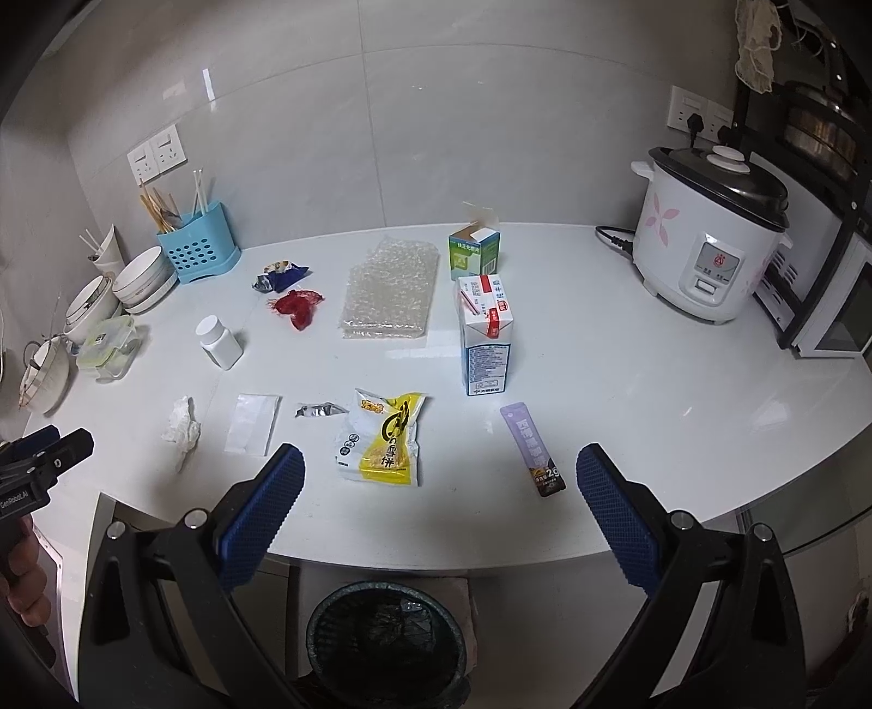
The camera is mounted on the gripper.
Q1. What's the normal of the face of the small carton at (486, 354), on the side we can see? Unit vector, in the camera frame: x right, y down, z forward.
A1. x=0.06, y=0.76, z=-0.65

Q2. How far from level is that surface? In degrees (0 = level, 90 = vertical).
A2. 90°

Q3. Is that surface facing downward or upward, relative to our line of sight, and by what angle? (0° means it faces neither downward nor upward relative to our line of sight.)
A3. 50° downward

